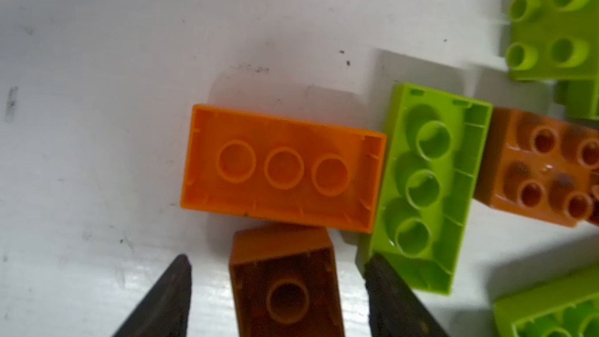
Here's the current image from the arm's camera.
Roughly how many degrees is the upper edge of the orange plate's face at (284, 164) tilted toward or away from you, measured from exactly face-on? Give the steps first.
Normal (right, down, forward): x=0.19, y=0.27, z=-0.94
Result: Toward by 15 deg.

